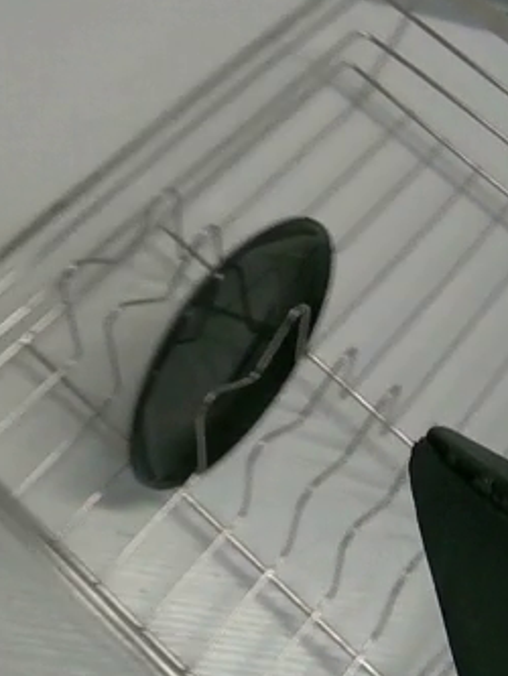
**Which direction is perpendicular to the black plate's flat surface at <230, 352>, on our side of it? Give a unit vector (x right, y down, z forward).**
[0.62, 0.46, -0.64]

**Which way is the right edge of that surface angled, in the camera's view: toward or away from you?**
Away

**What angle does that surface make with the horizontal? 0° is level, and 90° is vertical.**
57 degrees

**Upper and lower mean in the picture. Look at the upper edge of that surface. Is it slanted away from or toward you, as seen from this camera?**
Toward

